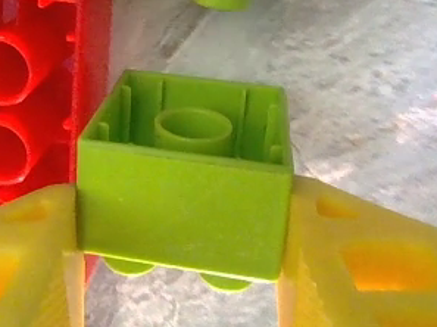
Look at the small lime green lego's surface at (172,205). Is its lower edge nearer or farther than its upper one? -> Farther.
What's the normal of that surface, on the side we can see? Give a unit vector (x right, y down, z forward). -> (-0.03, 0.41, -0.91)
